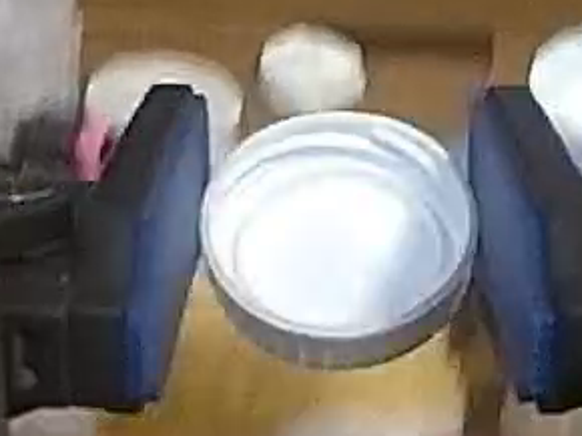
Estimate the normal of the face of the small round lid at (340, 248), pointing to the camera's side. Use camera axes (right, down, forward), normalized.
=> (-0.05, -0.54, -0.84)
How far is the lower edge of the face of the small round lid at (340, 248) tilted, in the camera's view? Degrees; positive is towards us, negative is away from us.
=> 31
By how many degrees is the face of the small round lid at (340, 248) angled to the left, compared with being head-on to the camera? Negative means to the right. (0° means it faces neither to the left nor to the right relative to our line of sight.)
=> 2
